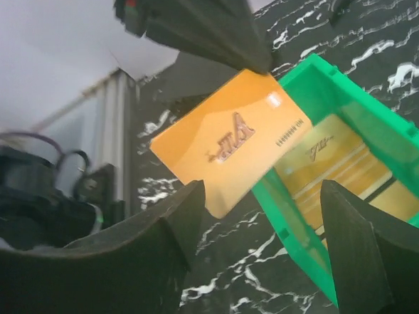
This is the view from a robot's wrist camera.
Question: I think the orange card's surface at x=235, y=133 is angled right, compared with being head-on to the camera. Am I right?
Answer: Yes.

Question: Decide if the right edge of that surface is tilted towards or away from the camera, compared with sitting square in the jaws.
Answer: Away.

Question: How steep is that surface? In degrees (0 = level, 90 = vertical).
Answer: 47 degrees.

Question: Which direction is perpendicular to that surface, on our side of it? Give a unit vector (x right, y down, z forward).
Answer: (0.16, -0.23, -0.96)

